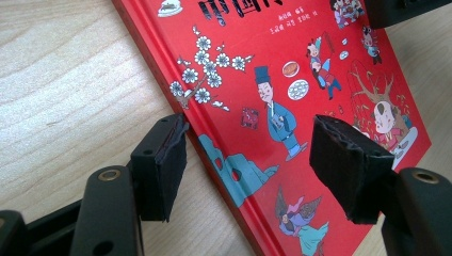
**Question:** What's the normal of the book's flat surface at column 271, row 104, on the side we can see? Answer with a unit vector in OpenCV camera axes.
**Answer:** [0.44, -0.12, -0.89]

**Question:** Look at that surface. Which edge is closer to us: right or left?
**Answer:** The left edge.

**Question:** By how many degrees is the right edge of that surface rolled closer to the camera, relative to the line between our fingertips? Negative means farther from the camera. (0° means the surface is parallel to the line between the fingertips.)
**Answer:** -26

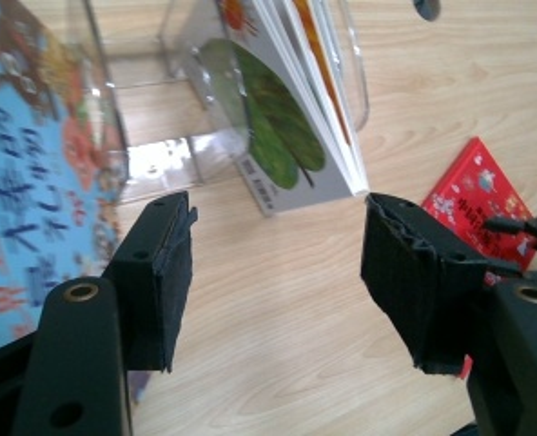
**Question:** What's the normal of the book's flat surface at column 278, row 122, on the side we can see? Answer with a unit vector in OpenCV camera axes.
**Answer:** [-0.74, 0.50, -0.46]

